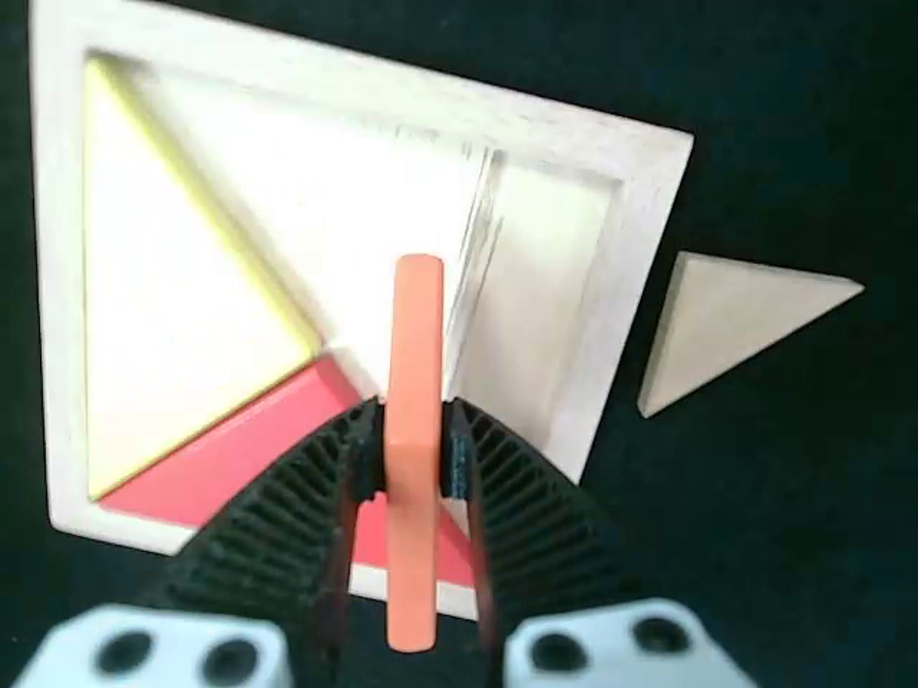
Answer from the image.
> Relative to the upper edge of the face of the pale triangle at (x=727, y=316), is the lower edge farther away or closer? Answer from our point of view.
farther away
